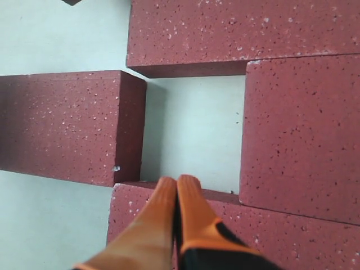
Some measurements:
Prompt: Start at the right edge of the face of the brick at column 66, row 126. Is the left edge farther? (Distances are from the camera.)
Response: Yes

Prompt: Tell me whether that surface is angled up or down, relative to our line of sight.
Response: Up

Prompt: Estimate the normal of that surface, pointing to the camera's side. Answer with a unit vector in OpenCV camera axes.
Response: x=-0.41, y=-0.08, z=-0.91

